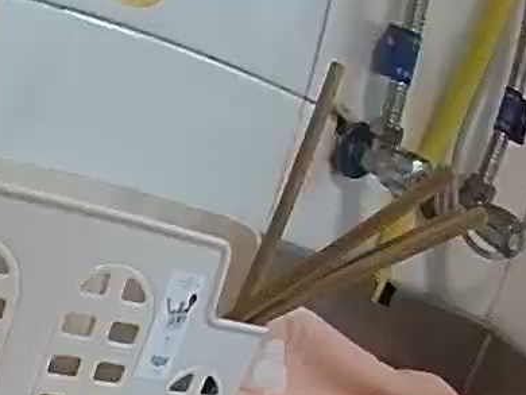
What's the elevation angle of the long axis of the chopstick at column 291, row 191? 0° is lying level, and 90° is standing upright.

74 deg

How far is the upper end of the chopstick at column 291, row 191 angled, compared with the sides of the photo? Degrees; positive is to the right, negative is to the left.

22

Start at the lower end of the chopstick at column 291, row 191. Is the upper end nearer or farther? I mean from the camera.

farther

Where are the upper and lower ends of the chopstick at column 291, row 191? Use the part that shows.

column 339, row 62 and column 235, row 319

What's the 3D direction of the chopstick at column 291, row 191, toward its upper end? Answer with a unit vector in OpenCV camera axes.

(0.43, -0.89, 0.17)

